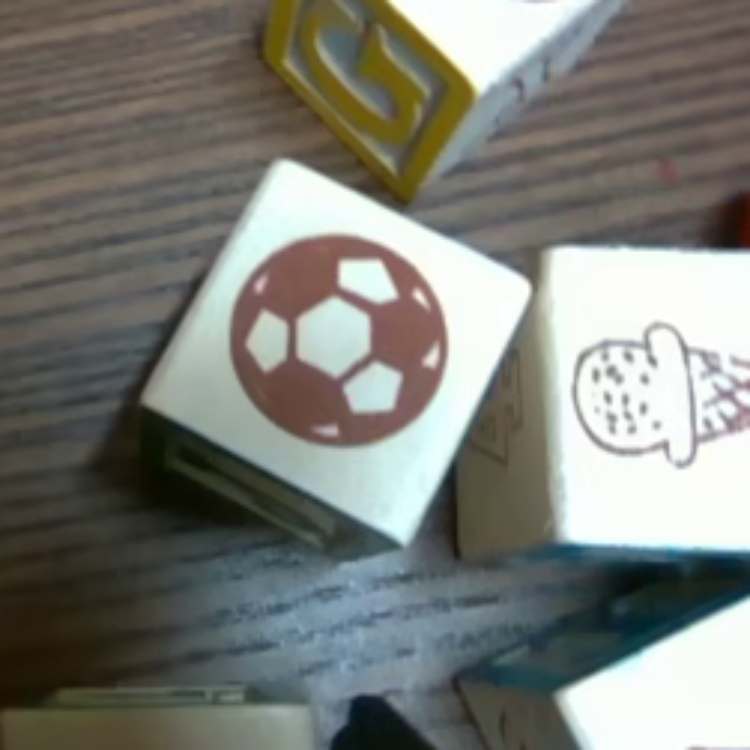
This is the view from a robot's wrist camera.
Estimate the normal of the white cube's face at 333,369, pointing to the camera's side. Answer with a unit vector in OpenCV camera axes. [0.22, -0.23, -0.95]
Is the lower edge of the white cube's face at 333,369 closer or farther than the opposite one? closer
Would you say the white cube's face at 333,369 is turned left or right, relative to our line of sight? right
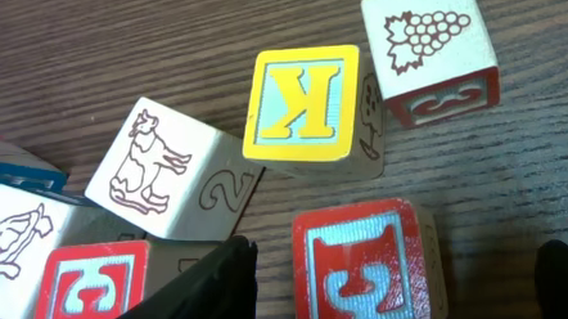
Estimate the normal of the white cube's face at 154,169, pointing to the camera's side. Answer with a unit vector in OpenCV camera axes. [-0.42, -0.21, -0.88]
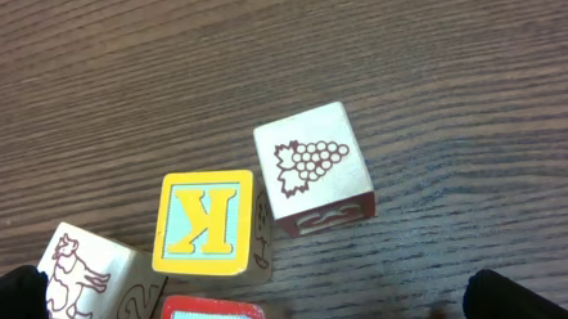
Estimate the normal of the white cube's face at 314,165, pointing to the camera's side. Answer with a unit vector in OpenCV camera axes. [-0.17, -0.35, -0.92]
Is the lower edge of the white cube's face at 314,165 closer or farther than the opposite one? closer
